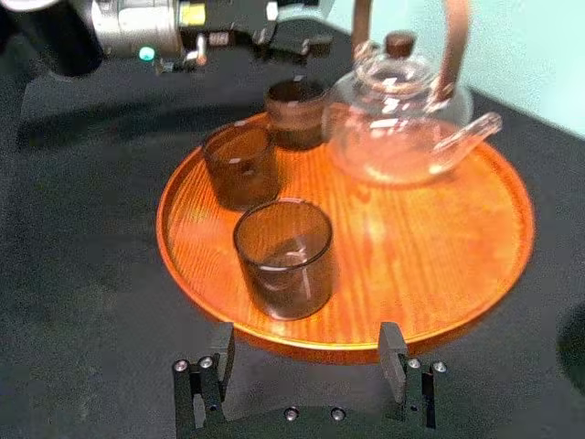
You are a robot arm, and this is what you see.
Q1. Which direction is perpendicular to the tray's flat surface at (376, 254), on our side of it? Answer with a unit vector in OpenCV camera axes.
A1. x=-0.09, y=-0.72, z=-0.69

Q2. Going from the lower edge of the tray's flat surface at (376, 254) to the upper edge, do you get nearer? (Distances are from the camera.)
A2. no

